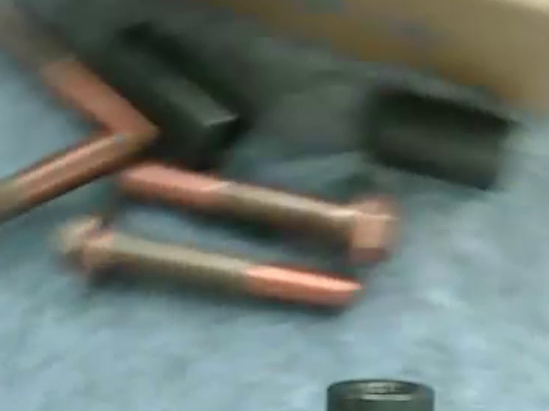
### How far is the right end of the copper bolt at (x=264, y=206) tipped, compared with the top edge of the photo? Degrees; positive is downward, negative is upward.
13

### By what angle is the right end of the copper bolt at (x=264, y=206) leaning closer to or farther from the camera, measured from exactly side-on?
closer by 24°

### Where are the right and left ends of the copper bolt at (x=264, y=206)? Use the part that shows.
(x=395, y=235) and (x=119, y=173)

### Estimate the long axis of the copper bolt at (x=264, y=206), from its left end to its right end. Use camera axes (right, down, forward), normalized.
[0.91, 0.18, -0.38]

